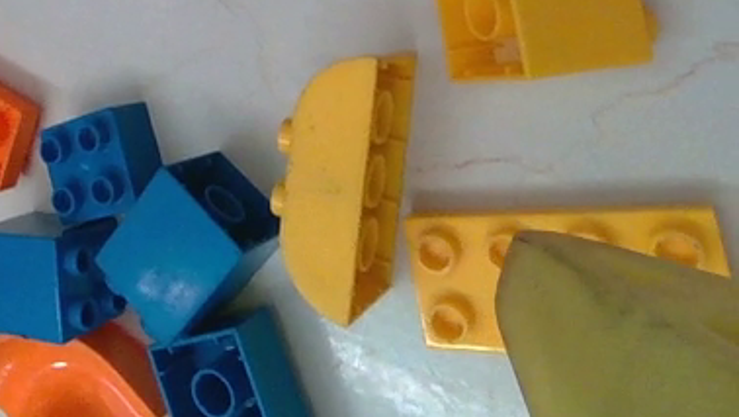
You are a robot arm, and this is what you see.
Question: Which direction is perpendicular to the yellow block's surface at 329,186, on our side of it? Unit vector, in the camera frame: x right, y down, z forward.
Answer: [-0.35, 0.21, -0.91]

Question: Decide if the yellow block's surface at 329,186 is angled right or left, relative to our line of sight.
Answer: left

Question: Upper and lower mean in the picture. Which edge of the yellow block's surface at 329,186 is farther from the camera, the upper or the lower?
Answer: the lower edge

